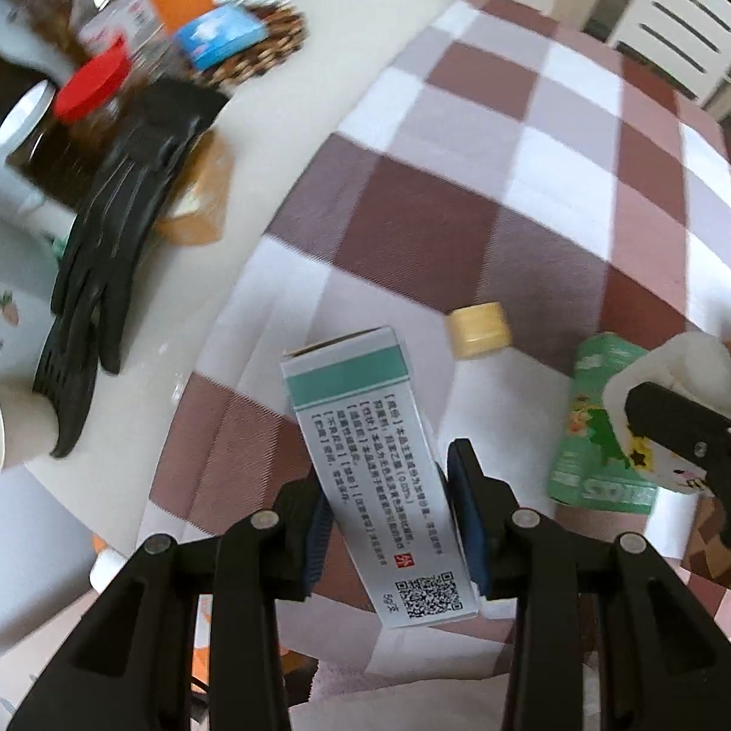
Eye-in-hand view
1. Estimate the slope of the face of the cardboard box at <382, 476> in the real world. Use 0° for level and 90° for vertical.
12°
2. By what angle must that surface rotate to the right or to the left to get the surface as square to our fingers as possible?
turn it 5° right
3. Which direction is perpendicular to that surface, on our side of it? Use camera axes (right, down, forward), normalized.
[-0.16, 0.06, -0.99]
